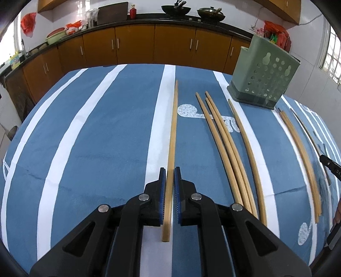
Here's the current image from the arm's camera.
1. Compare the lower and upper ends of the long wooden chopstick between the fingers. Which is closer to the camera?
lower
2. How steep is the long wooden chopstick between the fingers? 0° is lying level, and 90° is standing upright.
0°
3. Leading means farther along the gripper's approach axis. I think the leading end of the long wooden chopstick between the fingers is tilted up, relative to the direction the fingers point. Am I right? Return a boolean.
true
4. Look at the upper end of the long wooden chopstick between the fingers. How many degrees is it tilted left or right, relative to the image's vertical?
right by 4°
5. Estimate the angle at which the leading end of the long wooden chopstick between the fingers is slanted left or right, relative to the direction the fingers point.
right by 5°
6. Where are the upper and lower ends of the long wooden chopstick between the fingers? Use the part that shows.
(176, 80) and (165, 242)
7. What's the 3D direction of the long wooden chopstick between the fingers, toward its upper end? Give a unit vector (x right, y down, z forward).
(0.06, -0.78, 0.63)
